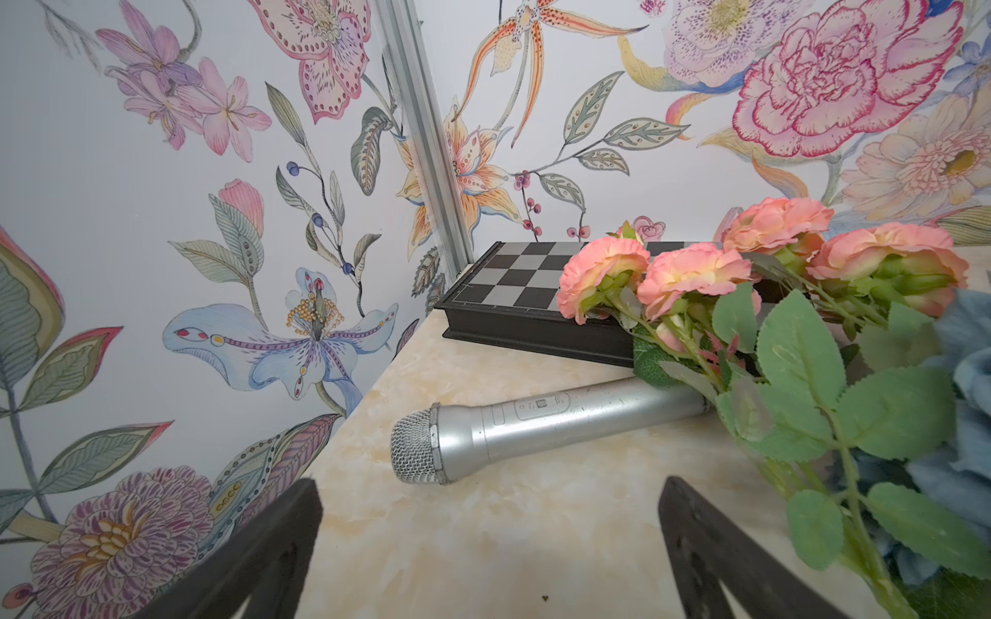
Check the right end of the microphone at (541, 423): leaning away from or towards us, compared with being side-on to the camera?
Away from us.
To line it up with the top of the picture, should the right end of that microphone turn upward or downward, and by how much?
Turn it 12° downward.
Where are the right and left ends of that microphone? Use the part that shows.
(702, 388) and (390, 455)
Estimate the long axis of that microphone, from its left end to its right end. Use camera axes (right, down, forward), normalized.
[0.98, -0.17, 0.08]
